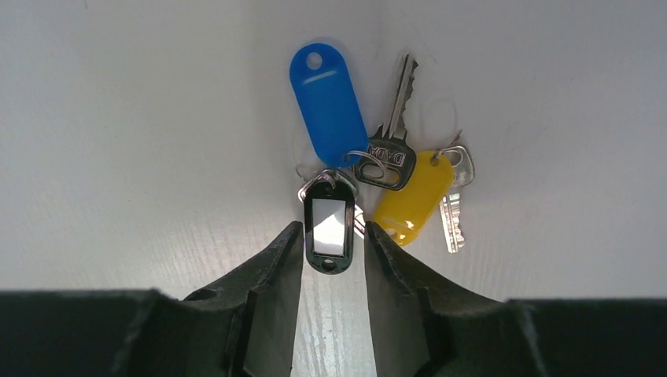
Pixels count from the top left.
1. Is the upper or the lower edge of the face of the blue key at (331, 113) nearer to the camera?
Upper
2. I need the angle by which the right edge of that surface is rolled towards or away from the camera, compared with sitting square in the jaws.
5 degrees towards
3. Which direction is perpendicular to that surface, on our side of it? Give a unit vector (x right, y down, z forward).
x=-0.09, y=0.41, z=-0.91
